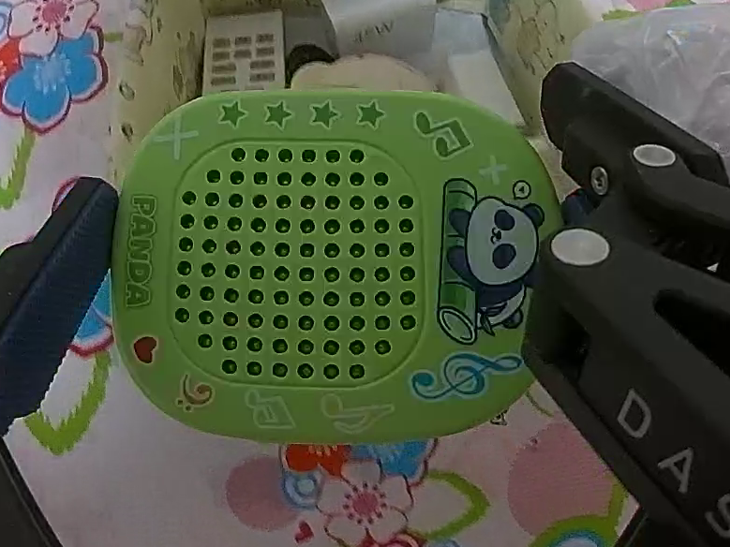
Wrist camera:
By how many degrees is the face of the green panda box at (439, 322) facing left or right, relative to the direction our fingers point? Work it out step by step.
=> Normal (right, down, forward): (0.03, -0.07, -1.00)
Fingers: (-0.06, -0.64, 0.76)
Result: left by 3°
